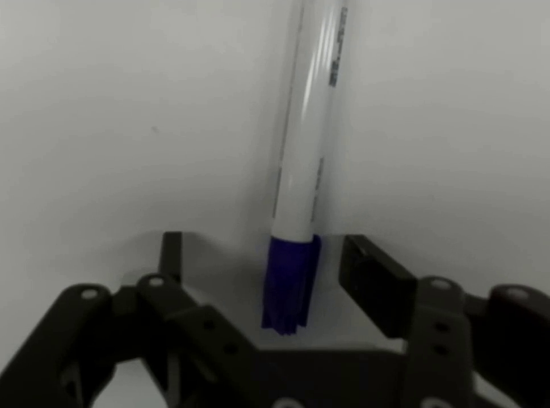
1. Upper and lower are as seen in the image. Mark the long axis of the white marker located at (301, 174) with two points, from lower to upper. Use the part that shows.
(279, 334) and (324, 0)
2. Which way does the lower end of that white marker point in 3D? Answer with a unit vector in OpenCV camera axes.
x=-0.12, y=0.99, z=0.11
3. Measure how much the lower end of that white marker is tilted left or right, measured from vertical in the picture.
8° left
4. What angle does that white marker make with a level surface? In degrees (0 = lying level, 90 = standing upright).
3°
